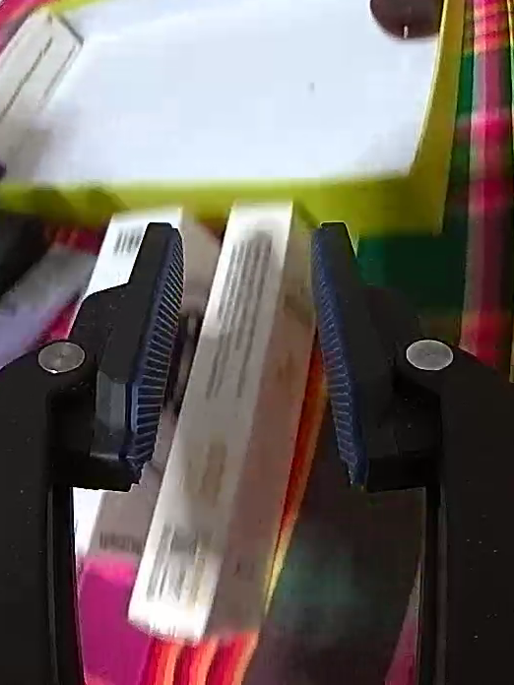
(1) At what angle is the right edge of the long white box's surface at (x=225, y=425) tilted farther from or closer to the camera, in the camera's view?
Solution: closer to the camera by 24°
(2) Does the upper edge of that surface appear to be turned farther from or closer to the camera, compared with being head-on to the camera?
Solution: farther from the camera
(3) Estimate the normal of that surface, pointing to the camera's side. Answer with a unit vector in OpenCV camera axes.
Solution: x=-0.35, y=-0.37, z=-0.86
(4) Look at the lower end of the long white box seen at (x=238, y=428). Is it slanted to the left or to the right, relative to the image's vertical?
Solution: to the left
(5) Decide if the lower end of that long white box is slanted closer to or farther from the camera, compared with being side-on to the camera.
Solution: closer to the camera
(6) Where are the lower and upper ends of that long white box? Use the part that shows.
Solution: (x=195, y=645) and (x=276, y=203)
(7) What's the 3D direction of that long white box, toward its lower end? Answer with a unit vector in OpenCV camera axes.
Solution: x=-0.15, y=0.94, z=-0.32
